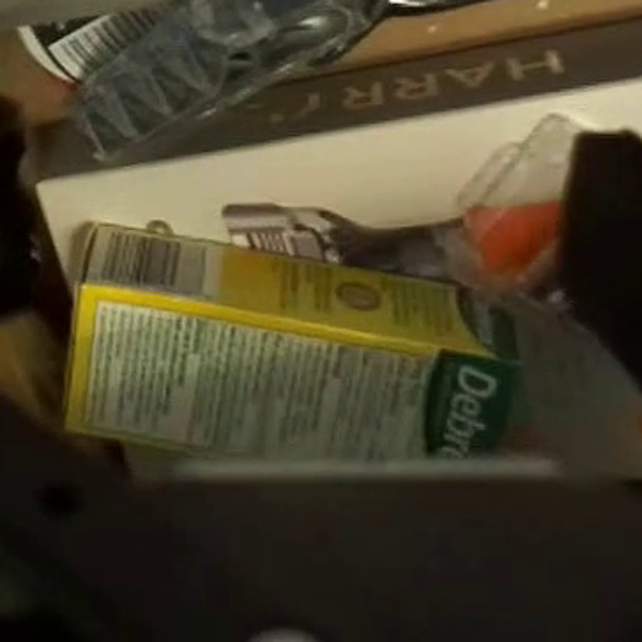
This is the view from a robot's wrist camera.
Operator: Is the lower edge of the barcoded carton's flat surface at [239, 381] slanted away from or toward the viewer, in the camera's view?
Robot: Away
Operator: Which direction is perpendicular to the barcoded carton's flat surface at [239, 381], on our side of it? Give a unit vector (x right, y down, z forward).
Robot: (-0.01, 0.52, -0.85)
